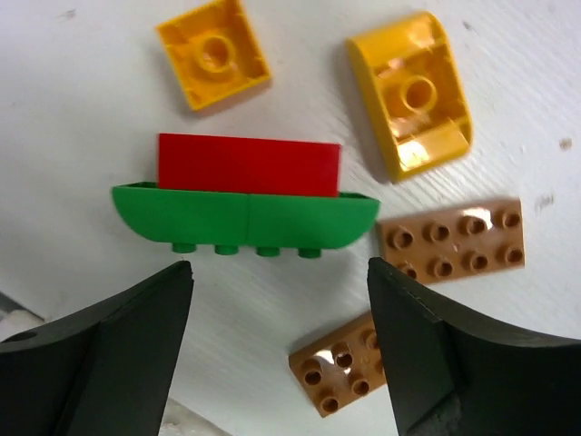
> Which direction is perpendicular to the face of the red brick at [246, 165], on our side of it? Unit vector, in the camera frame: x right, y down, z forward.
[0.02, 0.12, -0.99]
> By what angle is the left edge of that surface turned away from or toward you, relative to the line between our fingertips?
Toward me by 2 deg.
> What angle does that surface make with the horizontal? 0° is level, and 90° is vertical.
3 deg.
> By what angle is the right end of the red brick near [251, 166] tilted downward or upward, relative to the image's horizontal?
Downward by 4 deg.
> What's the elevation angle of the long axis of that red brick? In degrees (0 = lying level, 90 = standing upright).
2 deg.
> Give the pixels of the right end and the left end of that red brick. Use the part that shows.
[340, 172] and [157, 160]
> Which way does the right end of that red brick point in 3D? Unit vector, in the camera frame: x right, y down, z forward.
[1.00, 0.06, 0.03]
